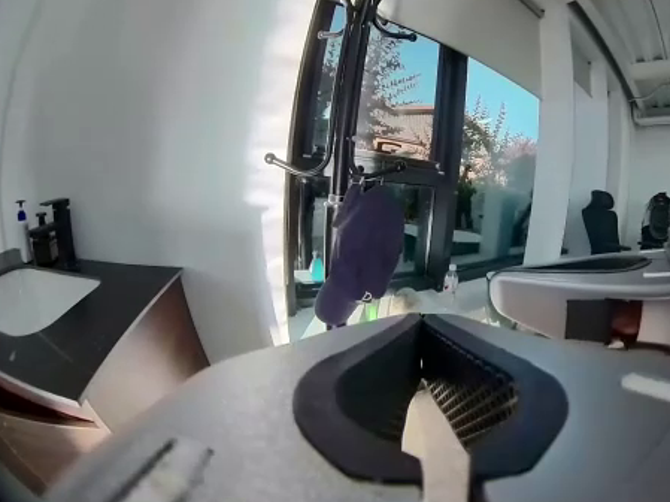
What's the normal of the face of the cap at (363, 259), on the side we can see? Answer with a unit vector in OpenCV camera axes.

(0.00, 0.39, -0.92)

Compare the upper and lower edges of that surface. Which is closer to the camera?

Upper.

